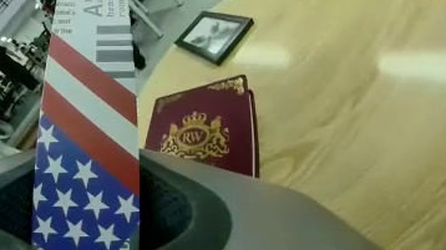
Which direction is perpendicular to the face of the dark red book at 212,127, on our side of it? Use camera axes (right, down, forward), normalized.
[-0.34, -0.38, -0.86]
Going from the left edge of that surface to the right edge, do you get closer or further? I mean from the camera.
Closer
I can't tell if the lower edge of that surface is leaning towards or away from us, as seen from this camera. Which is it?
Towards
